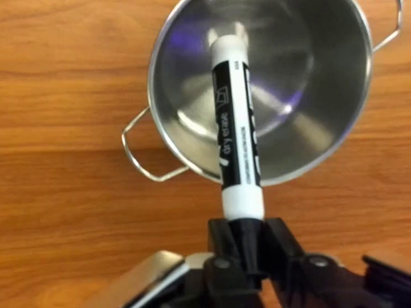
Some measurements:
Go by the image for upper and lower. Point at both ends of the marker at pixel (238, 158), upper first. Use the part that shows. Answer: (226, 35) and (250, 274)
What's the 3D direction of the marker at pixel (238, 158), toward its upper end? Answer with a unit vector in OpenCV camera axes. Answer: (-0.07, -0.92, 0.39)
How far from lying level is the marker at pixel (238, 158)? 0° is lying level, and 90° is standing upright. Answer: 40 degrees
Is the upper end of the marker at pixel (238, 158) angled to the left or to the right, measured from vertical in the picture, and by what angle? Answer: to the left by 6 degrees
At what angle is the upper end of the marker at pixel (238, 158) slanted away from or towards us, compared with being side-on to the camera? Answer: away from us by 24 degrees
